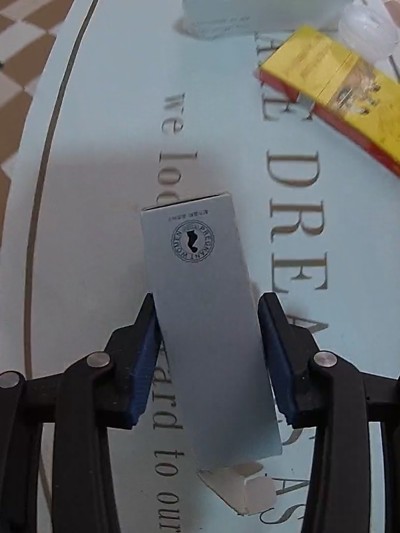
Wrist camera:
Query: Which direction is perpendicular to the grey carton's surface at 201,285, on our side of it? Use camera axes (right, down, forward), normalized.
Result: [-0.11, 0.02, -0.99]
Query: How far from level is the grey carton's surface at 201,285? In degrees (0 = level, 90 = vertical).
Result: 7°.
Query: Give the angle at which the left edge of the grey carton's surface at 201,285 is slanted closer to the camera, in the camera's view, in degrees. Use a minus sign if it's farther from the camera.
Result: -6
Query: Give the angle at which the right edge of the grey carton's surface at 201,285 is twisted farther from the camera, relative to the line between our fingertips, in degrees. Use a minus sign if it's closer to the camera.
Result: -5
